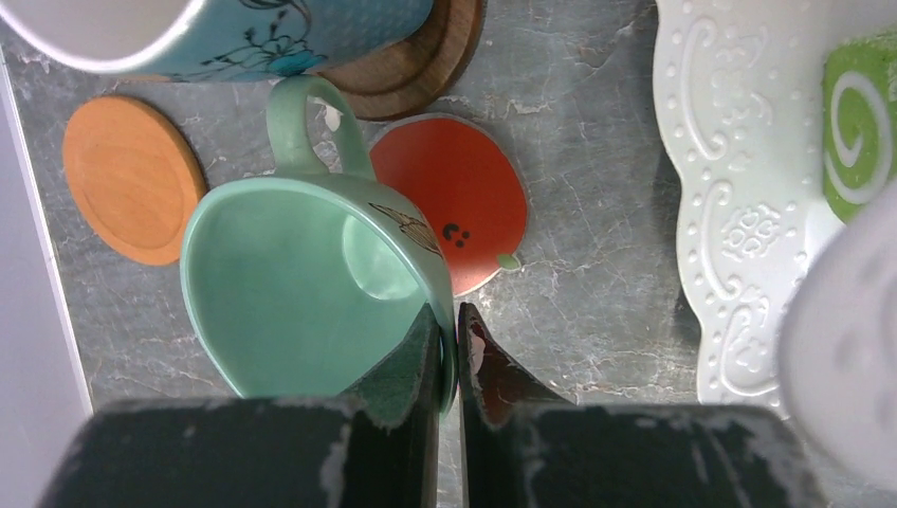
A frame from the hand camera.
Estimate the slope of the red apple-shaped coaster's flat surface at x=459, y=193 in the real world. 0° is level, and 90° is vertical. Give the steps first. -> Normal (right, down, forward): (-0.30, 0.33, -0.90)
Up: (-0.30, 0.34, -0.89)
Result: 0 degrees.
